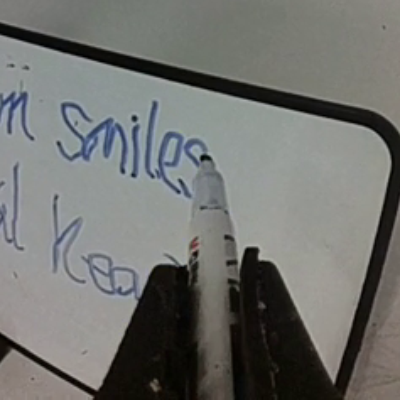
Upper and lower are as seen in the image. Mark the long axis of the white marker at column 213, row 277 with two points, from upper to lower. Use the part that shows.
column 209, row 155 and column 218, row 399
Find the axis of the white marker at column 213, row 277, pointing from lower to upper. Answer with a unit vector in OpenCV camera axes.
x=0.00, y=-0.40, z=0.92
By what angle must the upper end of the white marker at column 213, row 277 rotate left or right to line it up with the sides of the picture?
turn it right by 2°
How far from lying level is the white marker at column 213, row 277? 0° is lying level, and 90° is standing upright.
31°
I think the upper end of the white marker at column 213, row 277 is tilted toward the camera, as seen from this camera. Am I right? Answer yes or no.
no
